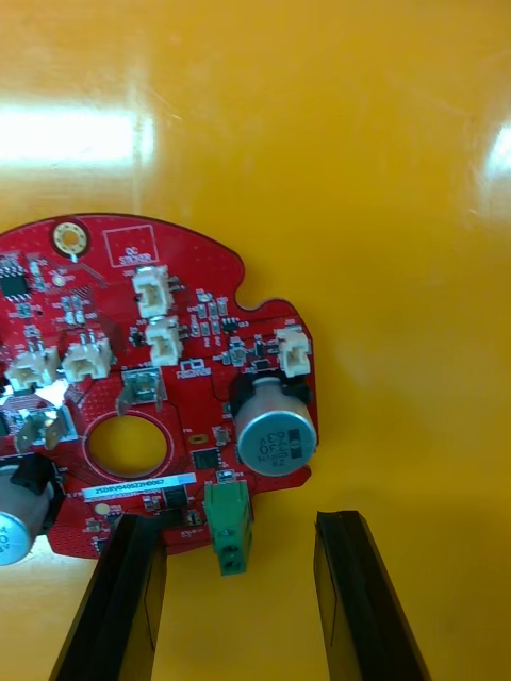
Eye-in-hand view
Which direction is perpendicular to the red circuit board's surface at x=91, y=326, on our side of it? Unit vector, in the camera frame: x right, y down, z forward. x=0.11, y=0.39, z=-0.91
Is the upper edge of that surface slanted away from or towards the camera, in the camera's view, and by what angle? 22 deg towards
